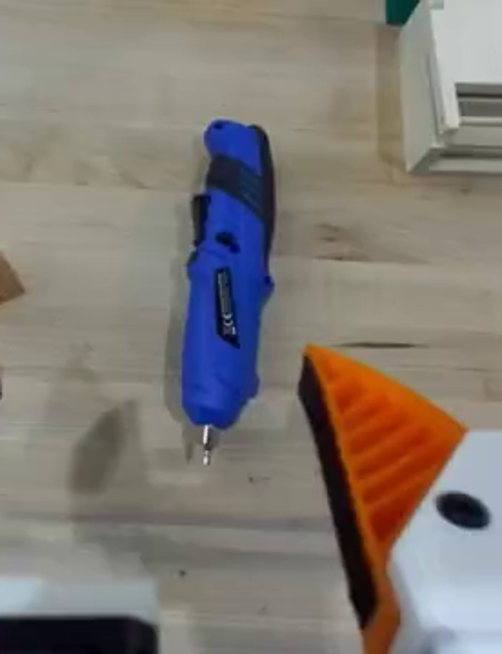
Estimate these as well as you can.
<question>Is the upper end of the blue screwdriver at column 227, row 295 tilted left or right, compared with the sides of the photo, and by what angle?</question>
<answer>7° right.</answer>
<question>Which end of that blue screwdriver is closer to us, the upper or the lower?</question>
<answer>The lower end.</answer>
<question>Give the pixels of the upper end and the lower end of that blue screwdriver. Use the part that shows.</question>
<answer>column 249, row 121 and column 206, row 464</answer>
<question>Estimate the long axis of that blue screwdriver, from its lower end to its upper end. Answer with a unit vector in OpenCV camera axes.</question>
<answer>[0.11, -0.96, 0.25]</answer>
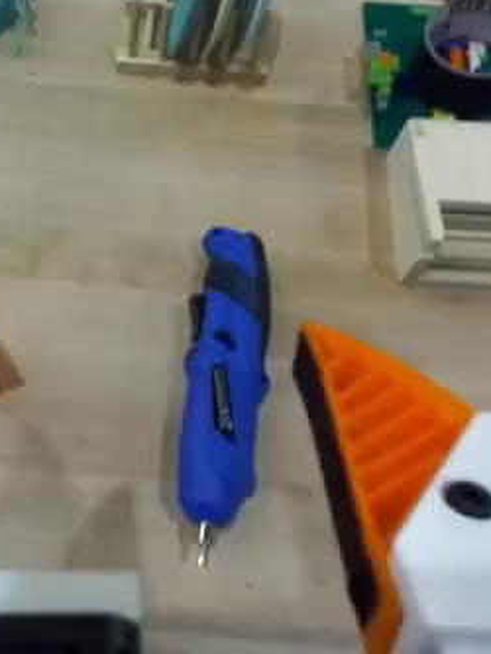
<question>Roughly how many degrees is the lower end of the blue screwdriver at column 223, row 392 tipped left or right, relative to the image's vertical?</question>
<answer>5° left.</answer>
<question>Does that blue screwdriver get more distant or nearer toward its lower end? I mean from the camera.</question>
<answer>Nearer.</answer>
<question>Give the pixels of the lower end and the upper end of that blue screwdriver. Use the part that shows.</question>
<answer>column 208, row 565 and column 237, row 229</answer>
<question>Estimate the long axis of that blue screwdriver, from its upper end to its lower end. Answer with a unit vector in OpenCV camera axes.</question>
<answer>[-0.07, 0.90, -0.42]</answer>
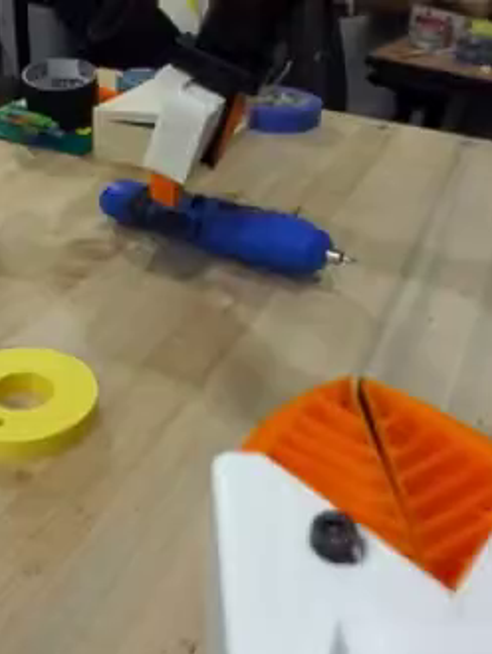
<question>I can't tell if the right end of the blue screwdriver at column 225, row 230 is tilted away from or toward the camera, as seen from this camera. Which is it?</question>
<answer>Toward the camera.</answer>
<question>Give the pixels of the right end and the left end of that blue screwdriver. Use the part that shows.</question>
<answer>column 351, row 261 and column 99, row 199</answer>
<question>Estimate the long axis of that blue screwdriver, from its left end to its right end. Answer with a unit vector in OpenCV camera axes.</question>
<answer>[0.91, 0.27, -0.32]</answer>
